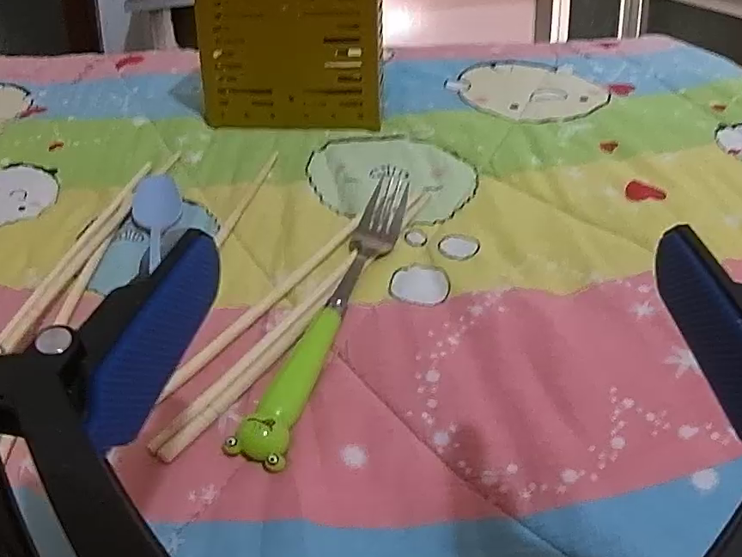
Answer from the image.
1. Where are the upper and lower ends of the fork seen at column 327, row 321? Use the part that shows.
column 407, row 173 and column 247, row 465
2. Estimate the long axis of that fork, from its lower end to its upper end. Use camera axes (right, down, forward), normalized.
x=0.29, y=-0.60, z=0.74
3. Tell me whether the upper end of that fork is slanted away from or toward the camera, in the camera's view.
away from the camera
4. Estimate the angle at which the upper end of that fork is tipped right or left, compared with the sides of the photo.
right by 29°
